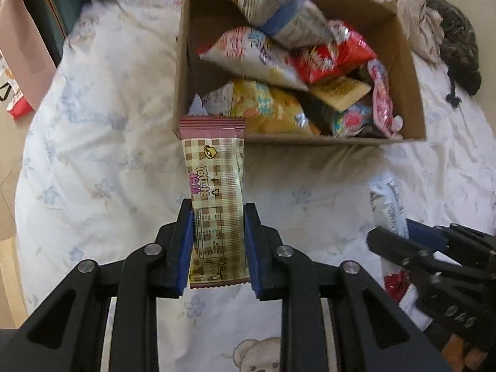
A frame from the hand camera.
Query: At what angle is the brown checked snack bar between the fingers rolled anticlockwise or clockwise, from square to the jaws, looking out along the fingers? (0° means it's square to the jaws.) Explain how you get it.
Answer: Ends: upper (215, 115); lower (221, 287)
Axis, lower to upper (right, down, forward): x=-0.06, y=-0.99, z=0.13
Fingers: x=-0.14, y=-0.41, z=0.90
Result: anticlockwise by 2°
